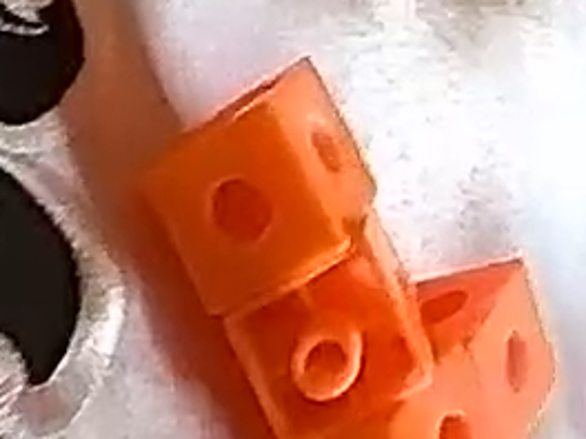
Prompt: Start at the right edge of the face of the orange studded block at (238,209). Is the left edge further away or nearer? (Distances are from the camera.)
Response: Further away.

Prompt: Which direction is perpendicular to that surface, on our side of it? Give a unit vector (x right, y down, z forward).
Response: (-0.31, 0.23, -0.92)

